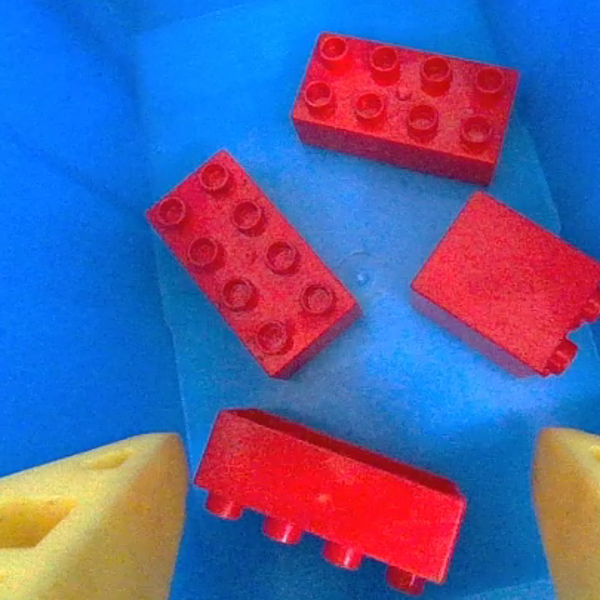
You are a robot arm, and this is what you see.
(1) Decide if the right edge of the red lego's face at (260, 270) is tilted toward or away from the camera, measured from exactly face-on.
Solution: toward
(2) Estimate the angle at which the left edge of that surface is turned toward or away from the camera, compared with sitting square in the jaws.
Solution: away by 8°
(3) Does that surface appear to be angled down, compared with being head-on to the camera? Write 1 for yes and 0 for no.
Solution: 0
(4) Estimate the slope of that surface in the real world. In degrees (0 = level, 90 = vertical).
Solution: 2°
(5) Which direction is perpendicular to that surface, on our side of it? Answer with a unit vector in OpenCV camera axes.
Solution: x=-0.23, y=-0.17, z=-0.96
